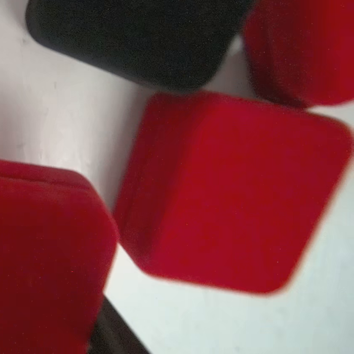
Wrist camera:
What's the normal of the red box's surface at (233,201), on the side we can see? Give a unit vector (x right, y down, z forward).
(0.53, 0.37, -0.77)
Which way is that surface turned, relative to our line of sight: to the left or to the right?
to the right
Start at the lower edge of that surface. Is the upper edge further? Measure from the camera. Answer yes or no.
no
